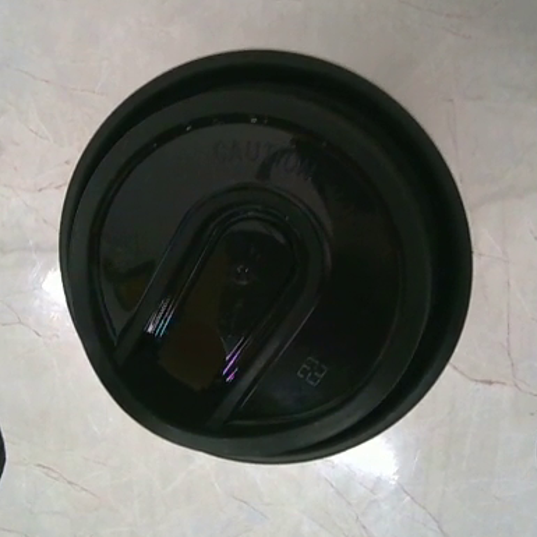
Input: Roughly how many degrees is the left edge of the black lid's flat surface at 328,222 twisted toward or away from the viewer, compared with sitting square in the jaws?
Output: away from the viewer by 10°
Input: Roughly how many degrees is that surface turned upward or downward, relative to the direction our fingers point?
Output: upward by 19°
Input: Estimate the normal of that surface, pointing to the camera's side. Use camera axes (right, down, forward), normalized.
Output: x=-0.17, y=0.21, z=-0.96
